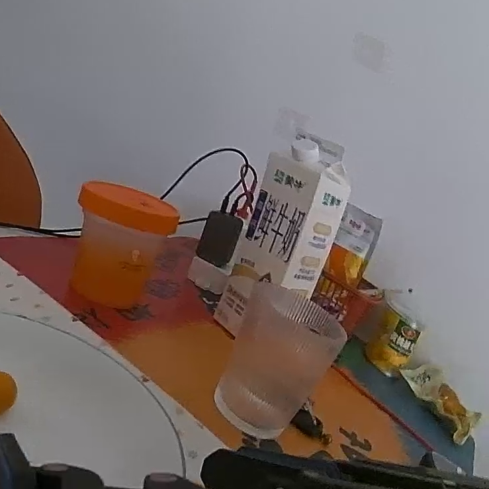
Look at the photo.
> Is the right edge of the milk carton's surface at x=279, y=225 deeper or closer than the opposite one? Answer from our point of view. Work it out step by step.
Normal (right, down, forward): (-0.61, -0.10, -0.78)
Result: closer
